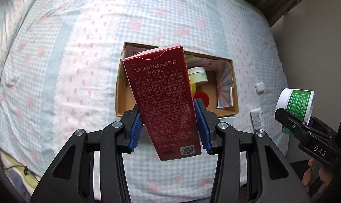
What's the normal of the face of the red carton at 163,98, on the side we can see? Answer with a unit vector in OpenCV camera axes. x=-0.01, y=0.34, z=-0.94
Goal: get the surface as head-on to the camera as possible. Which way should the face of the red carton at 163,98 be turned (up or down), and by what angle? turn it up by 19°
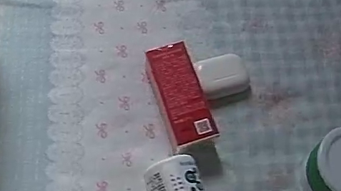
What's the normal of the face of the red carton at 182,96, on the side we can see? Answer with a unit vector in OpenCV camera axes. x=0.03, y=-0.38, z=-0.92
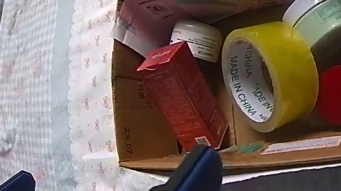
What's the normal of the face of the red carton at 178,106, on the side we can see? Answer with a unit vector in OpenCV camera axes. x=-0.40, y=0.55, z=-0.73
